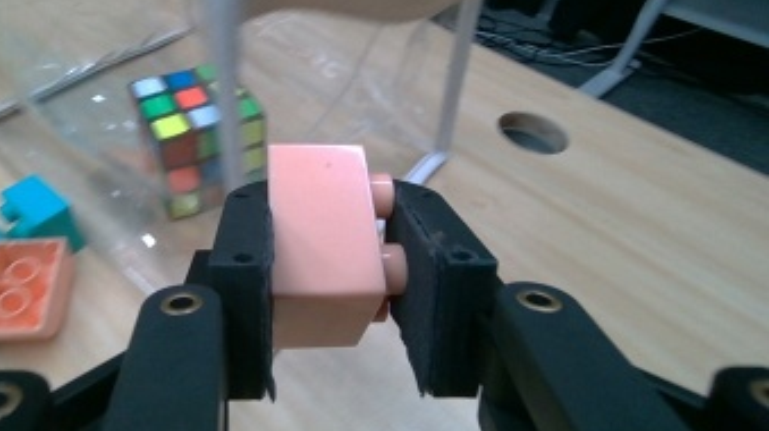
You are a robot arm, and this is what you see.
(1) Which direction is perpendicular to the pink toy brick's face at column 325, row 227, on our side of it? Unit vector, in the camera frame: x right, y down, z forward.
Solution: x=0.20, y=-0.53, z=-0.82
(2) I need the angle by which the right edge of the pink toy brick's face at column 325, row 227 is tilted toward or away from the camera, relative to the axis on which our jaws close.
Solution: Away by 2°
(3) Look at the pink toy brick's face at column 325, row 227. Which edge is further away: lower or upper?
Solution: Upper
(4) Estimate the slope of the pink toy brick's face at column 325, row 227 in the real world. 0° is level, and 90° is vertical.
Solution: 11°
